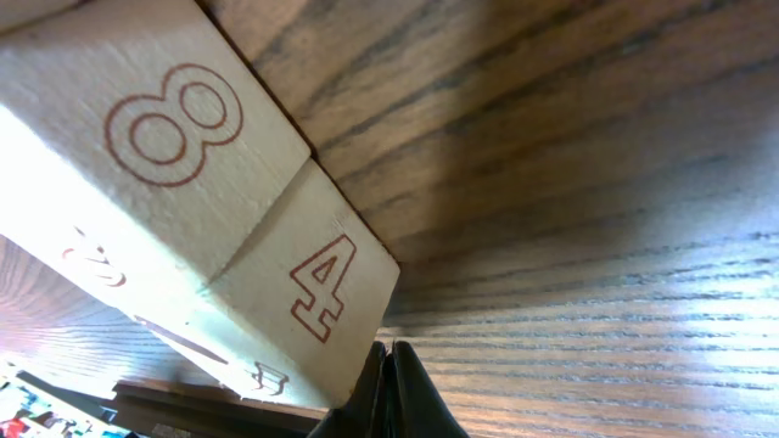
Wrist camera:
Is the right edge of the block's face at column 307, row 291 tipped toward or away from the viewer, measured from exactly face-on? away
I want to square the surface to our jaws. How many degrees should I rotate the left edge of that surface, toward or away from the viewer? turn it 49° away from the viewer
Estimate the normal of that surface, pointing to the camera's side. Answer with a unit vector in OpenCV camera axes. x=0.76, y=-0.18, z=-0.62
